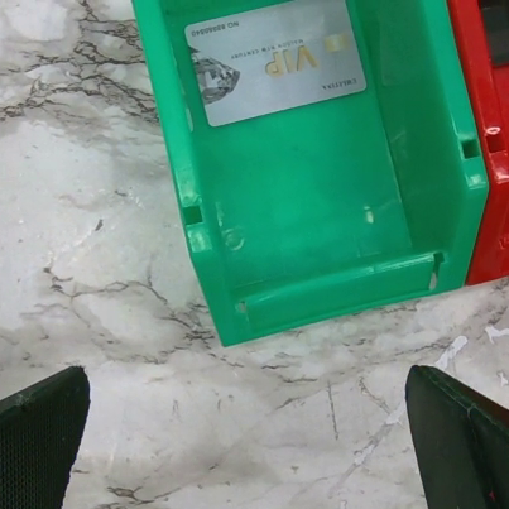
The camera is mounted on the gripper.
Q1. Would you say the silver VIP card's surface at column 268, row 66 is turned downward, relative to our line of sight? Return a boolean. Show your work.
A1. Normal (right, down, forward): x=0.00, y=-0.08, z=-1.00
Result: False

